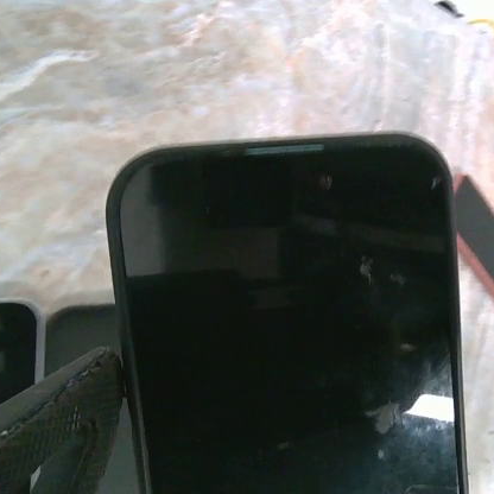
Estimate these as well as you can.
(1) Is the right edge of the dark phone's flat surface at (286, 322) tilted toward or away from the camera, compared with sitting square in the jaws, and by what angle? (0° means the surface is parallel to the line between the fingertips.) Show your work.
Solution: Normal (right, down, forward): [0.05, 0.15, -0.99]
Line between the fingertips: [0.99, 0.00, -0.17]
Result: 13 degrees away from the camera
